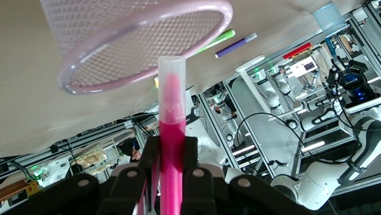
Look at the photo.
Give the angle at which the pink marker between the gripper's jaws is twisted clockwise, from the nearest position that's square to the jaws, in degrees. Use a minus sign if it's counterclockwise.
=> 2
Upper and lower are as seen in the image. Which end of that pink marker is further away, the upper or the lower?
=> Lower.
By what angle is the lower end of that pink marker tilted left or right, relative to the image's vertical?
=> 0 deg.
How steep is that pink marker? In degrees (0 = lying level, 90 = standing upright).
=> 56 deg.
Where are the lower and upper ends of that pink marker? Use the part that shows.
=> x=171, y=214 and x=172, y=56
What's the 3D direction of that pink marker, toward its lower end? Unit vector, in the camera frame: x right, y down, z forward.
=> (-0.02, 0.94, 0.33)
